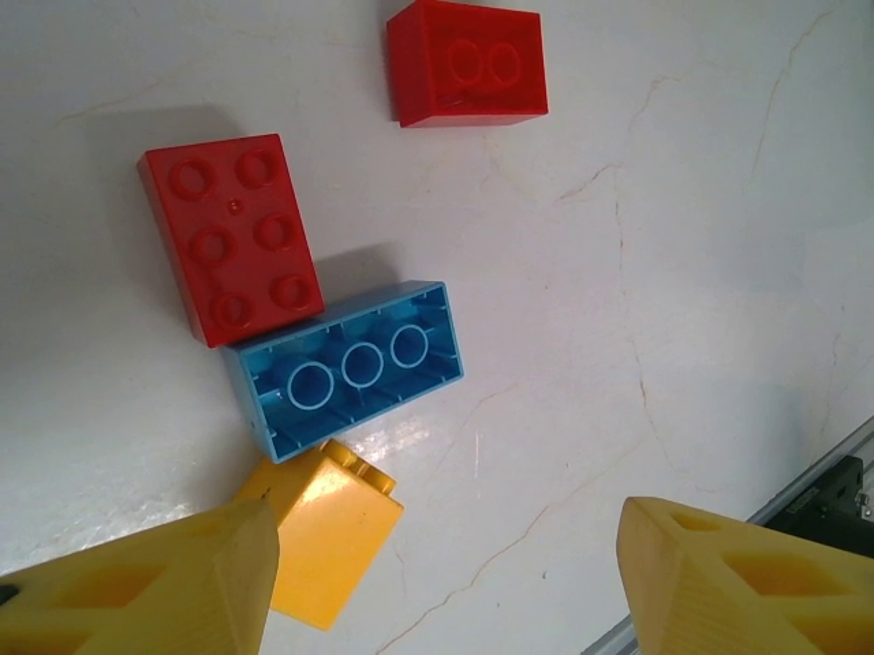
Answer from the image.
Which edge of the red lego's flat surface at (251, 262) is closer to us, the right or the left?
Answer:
left
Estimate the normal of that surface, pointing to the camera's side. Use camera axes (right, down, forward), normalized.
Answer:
[0.56, 0.09, -0.82]
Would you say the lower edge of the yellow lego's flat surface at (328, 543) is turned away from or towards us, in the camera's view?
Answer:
away
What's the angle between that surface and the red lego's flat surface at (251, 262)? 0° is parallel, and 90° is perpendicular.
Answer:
1 degree
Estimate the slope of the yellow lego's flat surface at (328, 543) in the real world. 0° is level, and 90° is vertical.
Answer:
0 degrees
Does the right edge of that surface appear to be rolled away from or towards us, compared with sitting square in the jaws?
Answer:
away
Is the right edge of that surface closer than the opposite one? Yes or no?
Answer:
no
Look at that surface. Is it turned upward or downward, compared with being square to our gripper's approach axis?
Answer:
up
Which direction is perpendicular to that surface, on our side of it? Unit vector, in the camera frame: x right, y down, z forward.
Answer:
[0.56, 0.10, -0.82]
